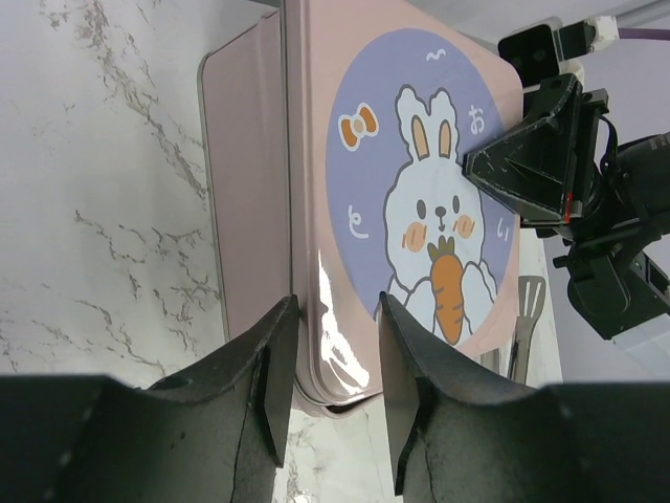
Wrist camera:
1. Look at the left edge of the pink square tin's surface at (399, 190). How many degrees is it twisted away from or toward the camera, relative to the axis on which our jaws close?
42 deg toward the camera.
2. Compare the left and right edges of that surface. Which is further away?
The right edge.
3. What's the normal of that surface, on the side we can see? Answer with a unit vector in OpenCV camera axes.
(0.66, -0.02, -0.75)
